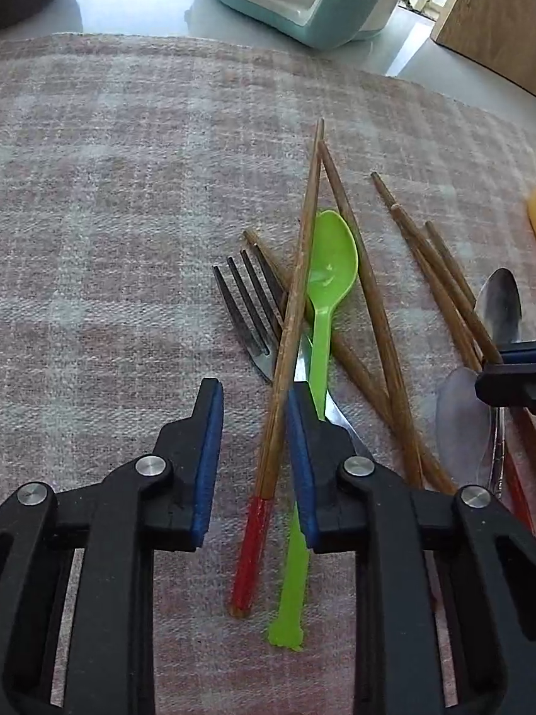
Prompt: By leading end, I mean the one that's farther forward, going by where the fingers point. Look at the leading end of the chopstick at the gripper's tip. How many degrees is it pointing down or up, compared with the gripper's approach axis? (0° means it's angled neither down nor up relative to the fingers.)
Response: 48 degrees up

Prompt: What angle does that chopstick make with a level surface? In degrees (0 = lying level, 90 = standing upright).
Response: 2 degrees

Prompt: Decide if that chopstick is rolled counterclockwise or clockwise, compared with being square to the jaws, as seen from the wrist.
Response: Clockwise

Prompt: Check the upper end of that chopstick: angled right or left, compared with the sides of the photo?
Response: Right

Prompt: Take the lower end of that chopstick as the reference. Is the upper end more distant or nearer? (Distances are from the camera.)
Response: More distant

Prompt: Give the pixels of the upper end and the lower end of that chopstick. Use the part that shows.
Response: (319, 118) and (238, 617)

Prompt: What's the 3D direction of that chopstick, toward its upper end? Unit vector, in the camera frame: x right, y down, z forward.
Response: x=0.17, y=-0.94, z=0.31

